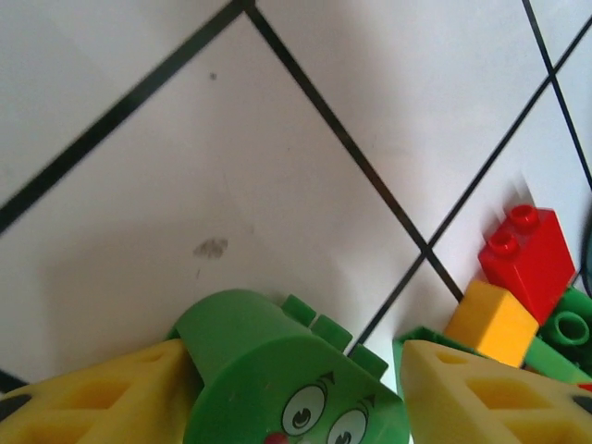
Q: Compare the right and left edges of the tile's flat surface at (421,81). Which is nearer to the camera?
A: left
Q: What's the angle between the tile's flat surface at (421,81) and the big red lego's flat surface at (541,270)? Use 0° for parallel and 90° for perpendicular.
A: 2°
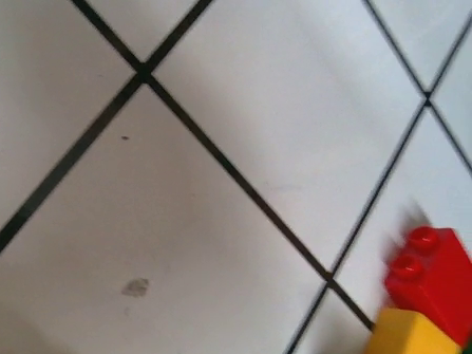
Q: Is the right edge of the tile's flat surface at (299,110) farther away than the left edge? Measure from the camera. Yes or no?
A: yes
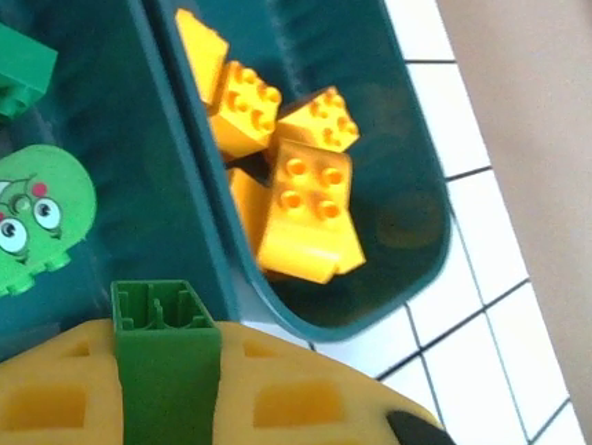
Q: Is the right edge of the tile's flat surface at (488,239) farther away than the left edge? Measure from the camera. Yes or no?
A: yes
